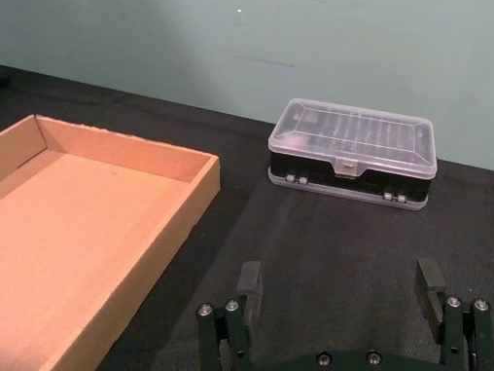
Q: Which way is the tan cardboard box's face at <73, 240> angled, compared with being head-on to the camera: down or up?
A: Up
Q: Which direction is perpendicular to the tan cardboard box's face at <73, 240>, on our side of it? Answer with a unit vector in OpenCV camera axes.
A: [-0.02, -0.75, -0.66]
